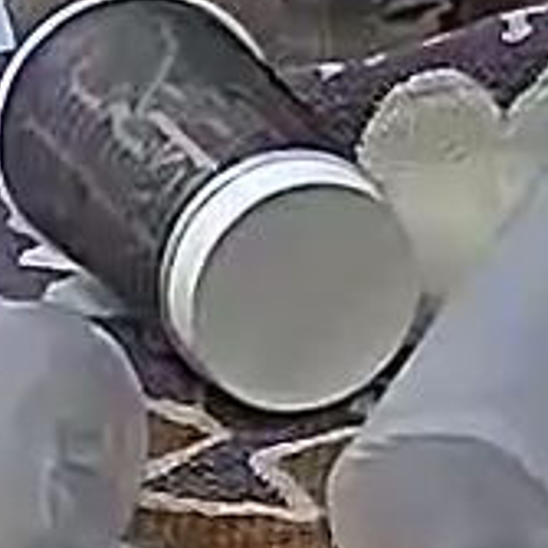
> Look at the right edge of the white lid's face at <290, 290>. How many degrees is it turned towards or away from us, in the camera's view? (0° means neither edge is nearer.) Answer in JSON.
{"direction": "away", "degrees": 23}
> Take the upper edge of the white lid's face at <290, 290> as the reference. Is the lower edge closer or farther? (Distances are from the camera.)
farther
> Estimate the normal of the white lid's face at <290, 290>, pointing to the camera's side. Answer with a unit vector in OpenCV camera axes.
[0.36, 0.35, -0.87]
